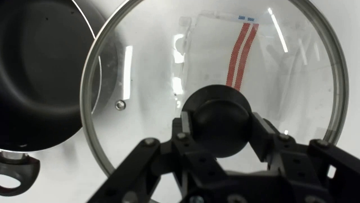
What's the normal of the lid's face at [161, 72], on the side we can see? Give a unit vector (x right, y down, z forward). x=-0.06, y=0.29, z=-0.96
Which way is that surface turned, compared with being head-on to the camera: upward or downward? down
